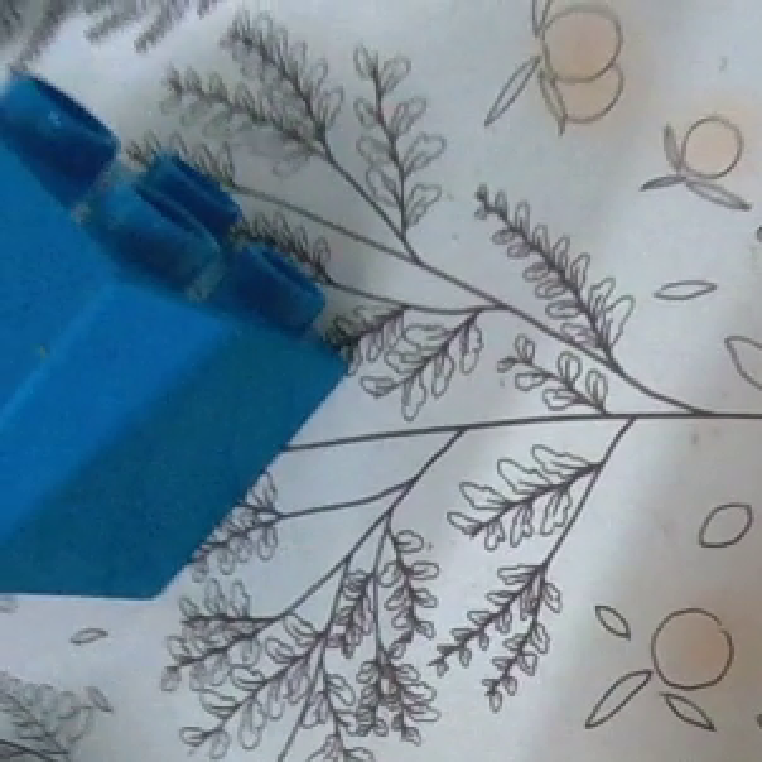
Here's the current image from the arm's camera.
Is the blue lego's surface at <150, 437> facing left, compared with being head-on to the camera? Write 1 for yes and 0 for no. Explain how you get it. Normal (right, down, forward): (0.56, 0.62, -0.55)
Result: 0
